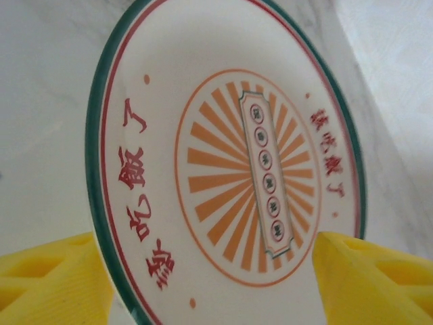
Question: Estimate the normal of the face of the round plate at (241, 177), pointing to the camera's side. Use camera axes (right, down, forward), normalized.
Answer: (0.59, -0.17, -0.79)

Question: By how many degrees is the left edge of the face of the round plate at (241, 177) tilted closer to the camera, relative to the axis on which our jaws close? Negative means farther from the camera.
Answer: 37

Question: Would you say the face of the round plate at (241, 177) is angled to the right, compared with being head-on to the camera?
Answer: yes

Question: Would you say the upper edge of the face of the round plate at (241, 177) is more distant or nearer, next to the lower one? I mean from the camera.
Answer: more distant

